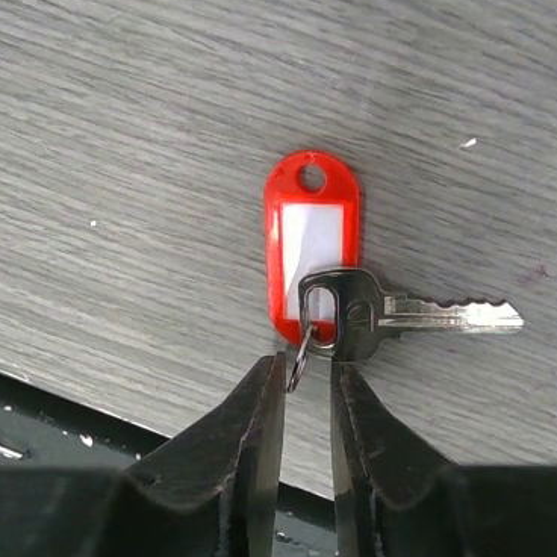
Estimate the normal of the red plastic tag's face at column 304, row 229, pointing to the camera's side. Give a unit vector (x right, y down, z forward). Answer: [-0.24, 0.35, -0.91]
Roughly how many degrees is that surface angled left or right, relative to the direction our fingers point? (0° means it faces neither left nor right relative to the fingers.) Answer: left by 12 deg
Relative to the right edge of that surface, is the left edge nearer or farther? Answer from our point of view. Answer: farther
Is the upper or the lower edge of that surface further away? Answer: the lower edge
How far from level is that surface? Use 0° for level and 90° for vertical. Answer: 1 deg
